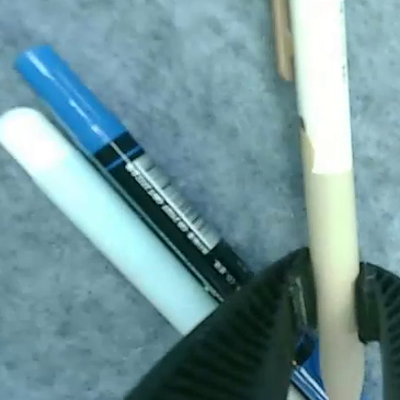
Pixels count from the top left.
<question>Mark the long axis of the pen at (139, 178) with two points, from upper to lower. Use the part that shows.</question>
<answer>(26, 50) and (237, 288)</answer>
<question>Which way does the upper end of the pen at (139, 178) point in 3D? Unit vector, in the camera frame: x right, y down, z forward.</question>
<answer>(-0.62, -0.77, -0.17)</answer>
